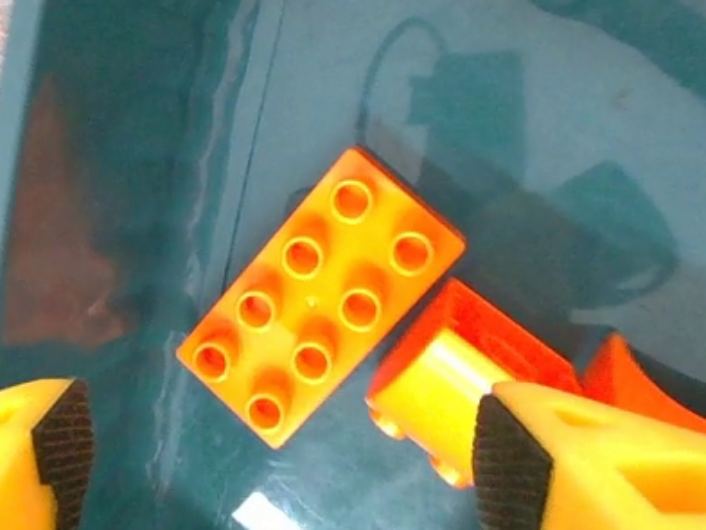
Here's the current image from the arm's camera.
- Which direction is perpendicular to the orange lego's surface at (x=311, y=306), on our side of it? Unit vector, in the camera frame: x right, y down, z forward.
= x=-0.12, y=0.22, z=-0.97
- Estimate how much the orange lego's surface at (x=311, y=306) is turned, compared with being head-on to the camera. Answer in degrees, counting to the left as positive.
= 11
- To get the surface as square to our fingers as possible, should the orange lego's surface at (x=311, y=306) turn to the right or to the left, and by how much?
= turn it right by 13 degrees
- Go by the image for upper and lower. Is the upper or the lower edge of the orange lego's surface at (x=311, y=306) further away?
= lower
